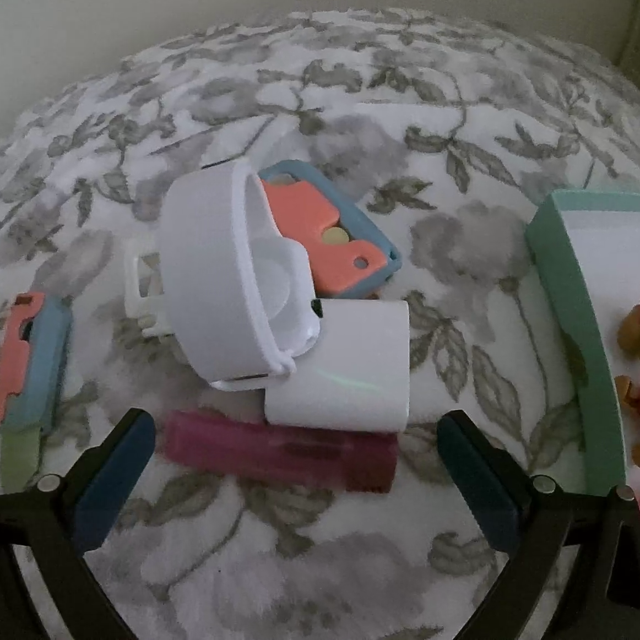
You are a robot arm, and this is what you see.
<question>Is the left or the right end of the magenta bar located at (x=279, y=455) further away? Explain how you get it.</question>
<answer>Ends: left (x=164, y=433); right (x=396, y=467)
Axis, right to left (right, down, forward): x=-0.99, y=-0.07, z=0.10
Result: left</answer>
